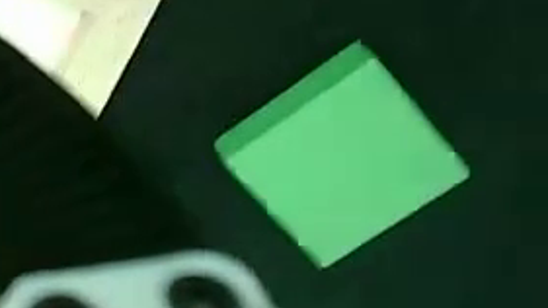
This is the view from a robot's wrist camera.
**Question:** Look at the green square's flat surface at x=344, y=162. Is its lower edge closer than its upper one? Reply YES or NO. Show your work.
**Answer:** Normal (right, down, forward): [0.25, 0.49, -0.83]
Result: NO

